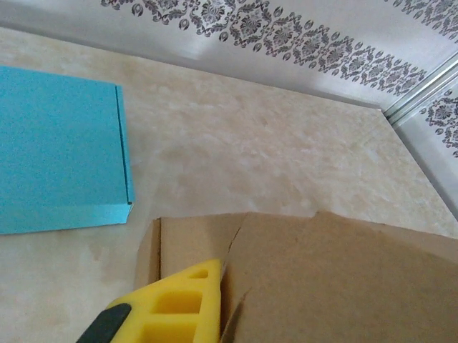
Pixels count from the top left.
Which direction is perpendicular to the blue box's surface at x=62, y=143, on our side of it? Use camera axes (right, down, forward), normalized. (0.46, -0.52, -0.71)
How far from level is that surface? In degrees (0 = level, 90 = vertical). 1 deg
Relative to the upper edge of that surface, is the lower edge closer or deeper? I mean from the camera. closer
